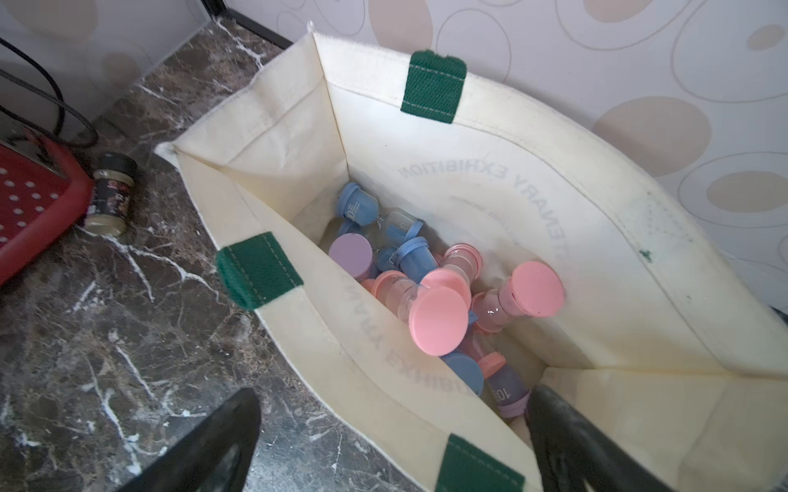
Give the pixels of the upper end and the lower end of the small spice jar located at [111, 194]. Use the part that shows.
[119, 153] and [102, 235]

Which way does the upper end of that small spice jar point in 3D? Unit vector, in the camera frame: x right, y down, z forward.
(-0.13, -0.94, 0.31)

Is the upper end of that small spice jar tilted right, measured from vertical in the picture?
yes

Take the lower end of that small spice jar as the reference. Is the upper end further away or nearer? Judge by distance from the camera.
further away

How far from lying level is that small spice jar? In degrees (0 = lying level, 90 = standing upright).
1°

